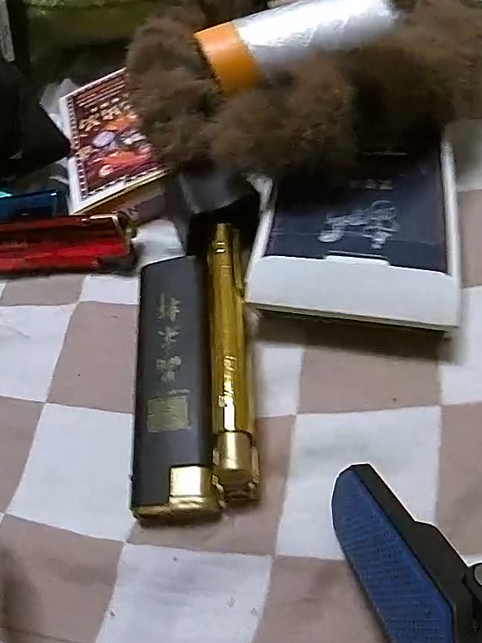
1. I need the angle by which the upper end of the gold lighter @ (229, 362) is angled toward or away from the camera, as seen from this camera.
away by 26 degrees
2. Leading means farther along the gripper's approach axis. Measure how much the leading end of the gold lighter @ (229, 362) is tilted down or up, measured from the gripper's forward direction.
up by 47 degrees
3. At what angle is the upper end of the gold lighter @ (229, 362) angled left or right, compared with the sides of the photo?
left by 3 degrees
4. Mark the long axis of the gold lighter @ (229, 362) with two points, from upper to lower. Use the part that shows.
(219, 224) and (235, 501)
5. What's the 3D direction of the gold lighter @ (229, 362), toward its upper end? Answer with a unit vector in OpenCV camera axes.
[-0.07, -0.87, 0.48]
